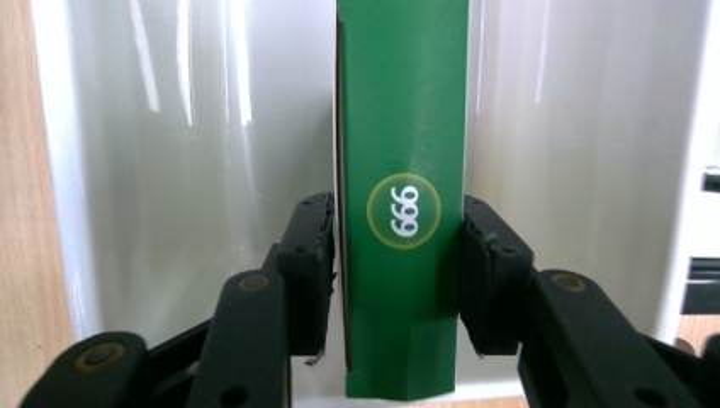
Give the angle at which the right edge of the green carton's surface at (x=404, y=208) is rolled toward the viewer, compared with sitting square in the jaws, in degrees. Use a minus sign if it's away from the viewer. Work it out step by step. Normal (right, down, forward): [0.06, 0.15, -0.99]
Line between the fingertips: [1.00, 0.01, 0.01]
Result: -3
